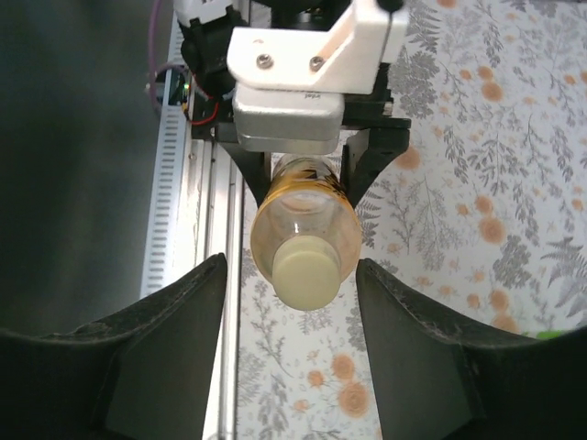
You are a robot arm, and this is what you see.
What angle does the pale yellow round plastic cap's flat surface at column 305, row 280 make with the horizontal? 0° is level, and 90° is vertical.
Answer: 32°
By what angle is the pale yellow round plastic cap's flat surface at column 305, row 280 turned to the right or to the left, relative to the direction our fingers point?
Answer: right by 1°
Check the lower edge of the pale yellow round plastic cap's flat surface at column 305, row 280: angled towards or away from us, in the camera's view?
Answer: away
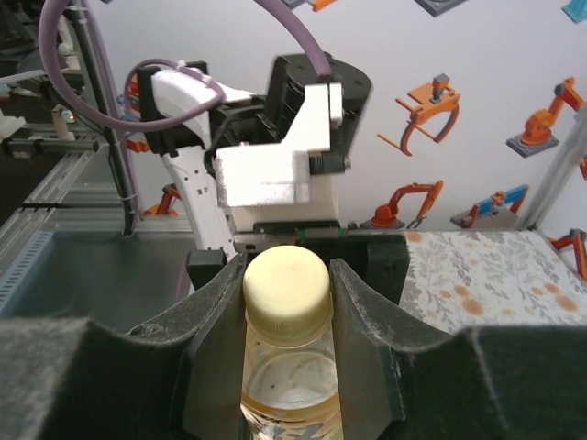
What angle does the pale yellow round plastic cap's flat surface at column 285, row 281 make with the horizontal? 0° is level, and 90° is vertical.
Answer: 8°
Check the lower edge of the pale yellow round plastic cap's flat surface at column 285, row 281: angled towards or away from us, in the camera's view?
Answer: towards
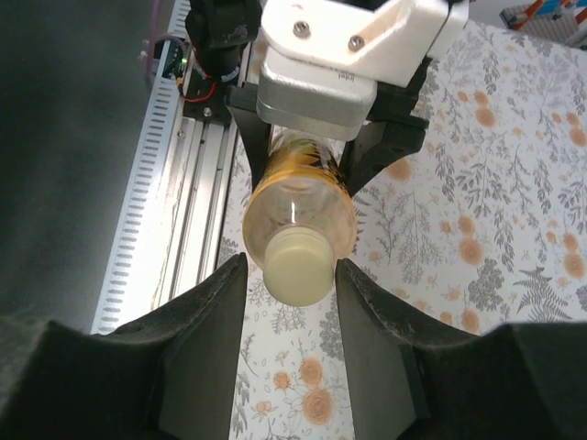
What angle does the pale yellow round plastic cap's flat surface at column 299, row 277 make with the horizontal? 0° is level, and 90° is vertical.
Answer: 40°
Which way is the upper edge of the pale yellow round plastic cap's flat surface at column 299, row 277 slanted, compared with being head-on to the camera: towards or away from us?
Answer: towards
